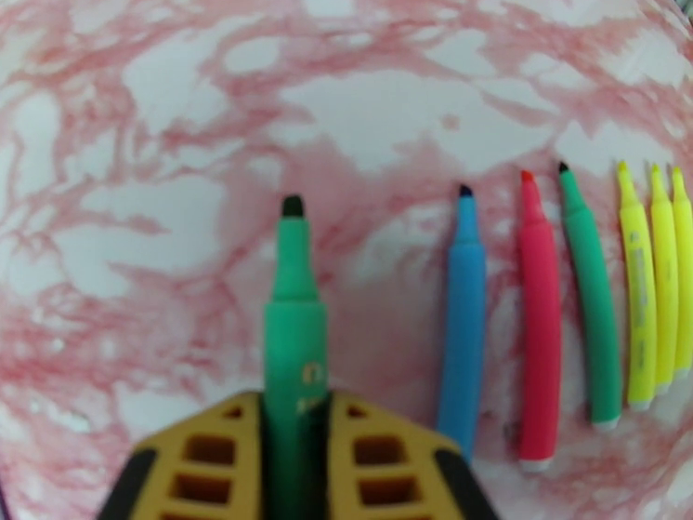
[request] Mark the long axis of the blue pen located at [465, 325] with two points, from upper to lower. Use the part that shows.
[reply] [462, 185] and [452, 461]
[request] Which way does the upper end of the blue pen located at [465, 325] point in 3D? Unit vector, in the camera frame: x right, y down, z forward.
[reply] x=0.07, y=-0.96, z=0.26
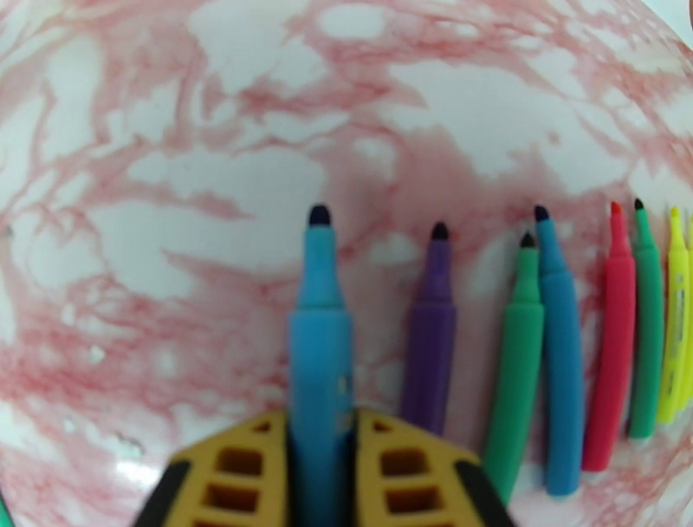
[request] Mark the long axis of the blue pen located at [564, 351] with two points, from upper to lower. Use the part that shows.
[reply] [539, 205] and [561, 496]
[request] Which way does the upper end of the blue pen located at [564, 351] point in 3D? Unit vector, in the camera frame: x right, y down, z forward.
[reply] x=-0.16, y=-0.98, z=0.13
